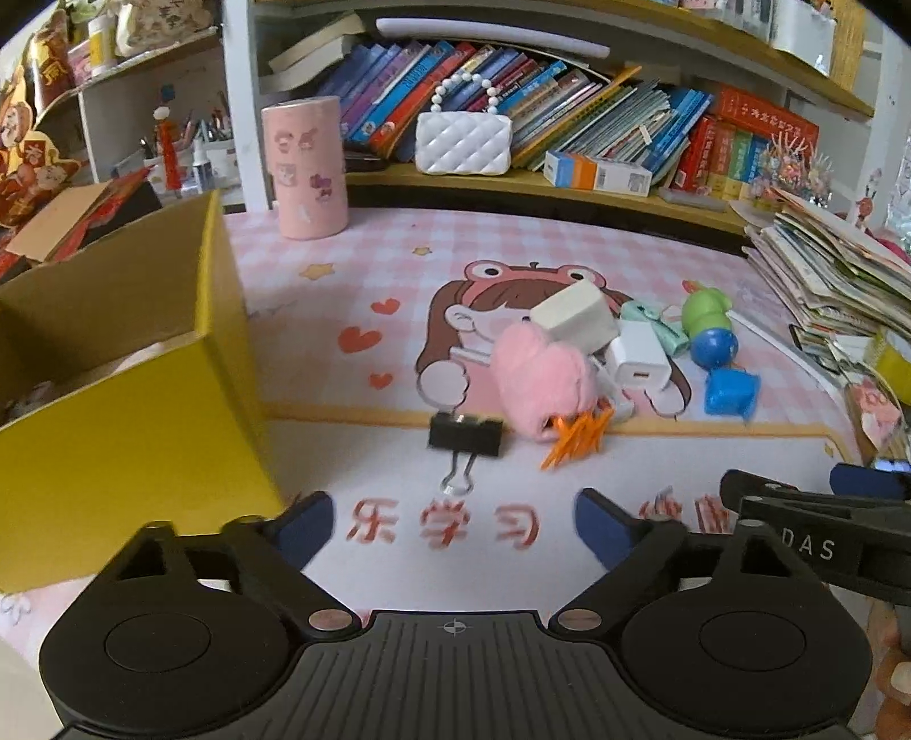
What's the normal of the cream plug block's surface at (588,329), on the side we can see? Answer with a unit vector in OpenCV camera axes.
x=0.20, y=0.50, z=-0.84
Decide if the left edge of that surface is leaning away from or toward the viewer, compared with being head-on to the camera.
toward
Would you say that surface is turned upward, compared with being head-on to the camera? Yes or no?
no
